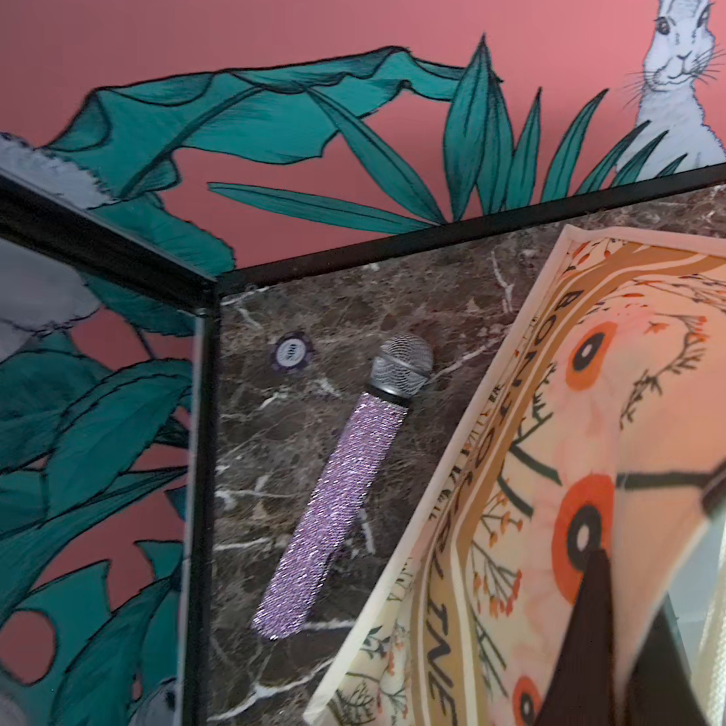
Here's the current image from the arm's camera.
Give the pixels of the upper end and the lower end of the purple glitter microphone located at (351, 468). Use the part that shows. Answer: (416, 336) and (267, 639)
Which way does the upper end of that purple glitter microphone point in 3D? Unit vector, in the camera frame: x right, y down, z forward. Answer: (0.42, -0.91, -0.03)
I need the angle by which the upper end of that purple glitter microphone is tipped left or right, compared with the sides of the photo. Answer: Right by 26 deg
